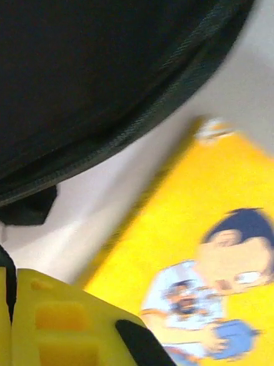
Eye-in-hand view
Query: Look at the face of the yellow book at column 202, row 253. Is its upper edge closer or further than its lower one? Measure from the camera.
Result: closer
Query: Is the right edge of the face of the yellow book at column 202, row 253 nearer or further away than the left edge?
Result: further away
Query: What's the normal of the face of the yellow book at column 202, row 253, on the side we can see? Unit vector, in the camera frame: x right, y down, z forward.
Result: x=0.35, y=0.14, z=-0.93
